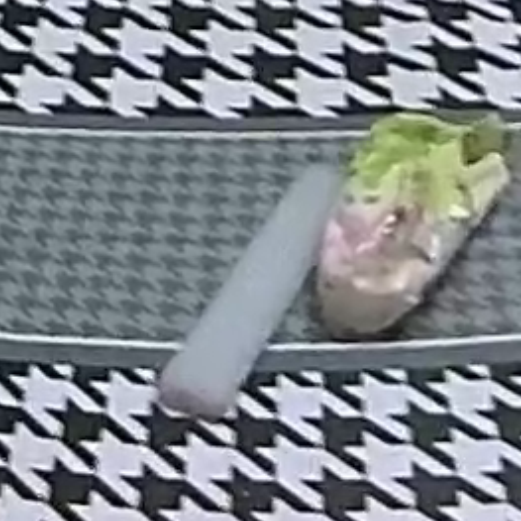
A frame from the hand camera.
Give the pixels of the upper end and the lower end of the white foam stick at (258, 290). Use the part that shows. (328, 163) and (185, 414)
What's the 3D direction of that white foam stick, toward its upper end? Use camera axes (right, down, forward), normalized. x=0.37, y=-0.69, z=0.62
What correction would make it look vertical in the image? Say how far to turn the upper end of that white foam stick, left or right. Turn it left by 30°.
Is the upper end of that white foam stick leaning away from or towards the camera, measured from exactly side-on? Away.
